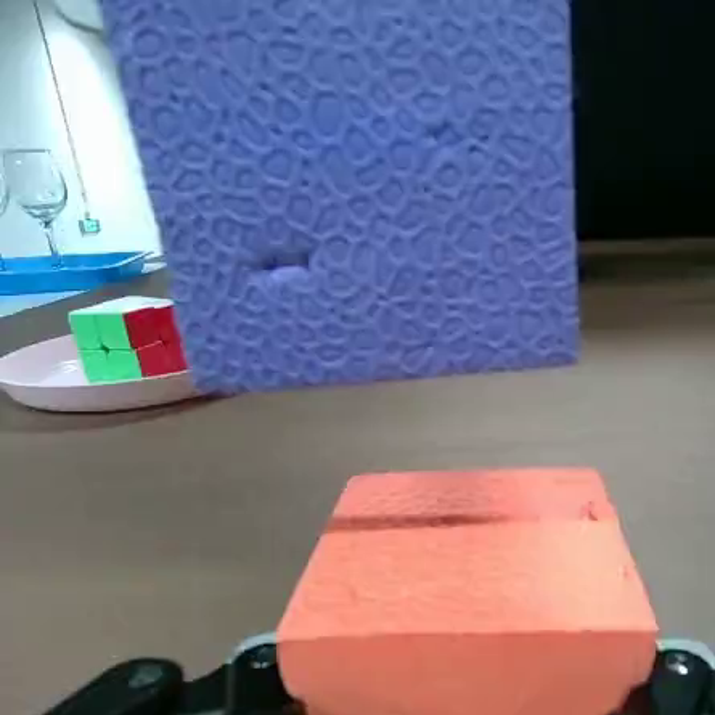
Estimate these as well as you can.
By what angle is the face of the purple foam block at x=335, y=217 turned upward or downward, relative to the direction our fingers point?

Down by 1°.

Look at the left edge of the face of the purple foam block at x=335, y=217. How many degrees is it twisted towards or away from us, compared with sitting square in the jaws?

Towards by 3°.

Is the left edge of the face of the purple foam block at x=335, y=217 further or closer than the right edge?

Further.

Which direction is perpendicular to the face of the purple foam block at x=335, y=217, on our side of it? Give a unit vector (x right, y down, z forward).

(-0.21, 0.08, -0.97)

